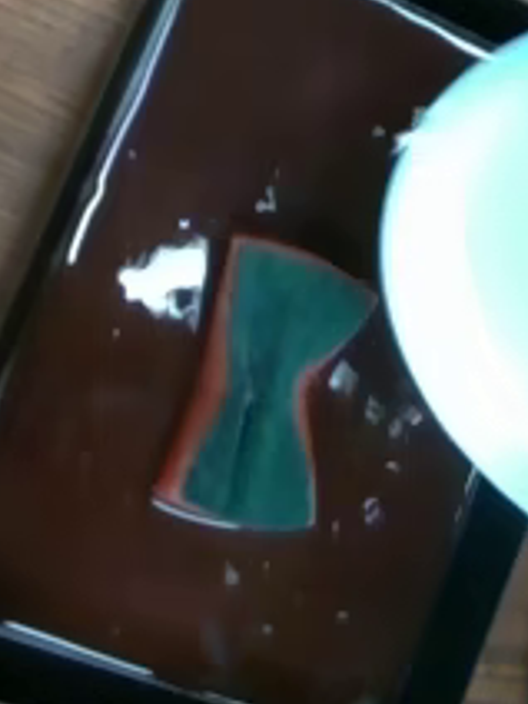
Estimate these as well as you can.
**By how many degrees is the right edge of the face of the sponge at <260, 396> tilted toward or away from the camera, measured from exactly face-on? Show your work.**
Normal (right, down, forward): (0.14, 0.11, -0.98)
Result: away from the camera by 8 degrees

